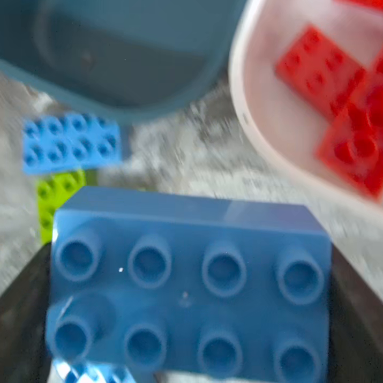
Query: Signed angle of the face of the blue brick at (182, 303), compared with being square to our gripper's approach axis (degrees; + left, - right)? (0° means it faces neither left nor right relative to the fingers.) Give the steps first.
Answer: Normal (right, down, forward): (-0.07, 0.20, -0.98)
Fingers: (-0.02, -0.72, 0.69)
Result: 7
